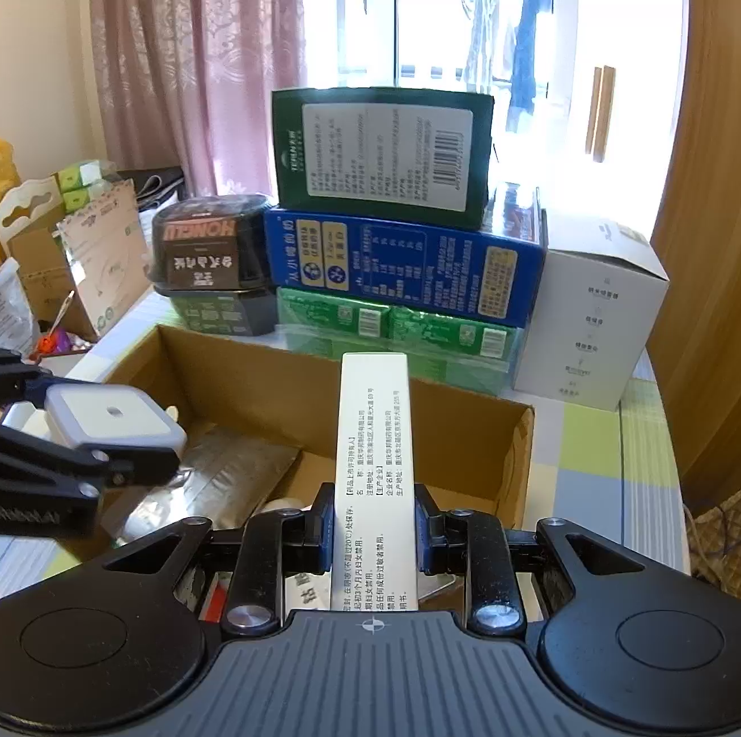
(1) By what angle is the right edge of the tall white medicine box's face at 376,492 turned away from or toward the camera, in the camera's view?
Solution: 2° toward the camera.
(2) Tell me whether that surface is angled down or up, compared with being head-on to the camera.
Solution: Up.
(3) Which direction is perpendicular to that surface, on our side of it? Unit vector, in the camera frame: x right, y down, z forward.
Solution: [-0.04, -0.64, -0.77]
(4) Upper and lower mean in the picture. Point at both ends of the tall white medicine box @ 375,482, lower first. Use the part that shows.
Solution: 379,611 and 371,352
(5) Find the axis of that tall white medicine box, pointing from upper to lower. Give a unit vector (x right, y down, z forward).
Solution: [0.02, 0.76, -0.64]
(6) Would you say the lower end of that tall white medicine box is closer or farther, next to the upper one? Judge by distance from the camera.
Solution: Closer.
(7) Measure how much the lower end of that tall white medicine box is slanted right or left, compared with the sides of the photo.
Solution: 2° right.
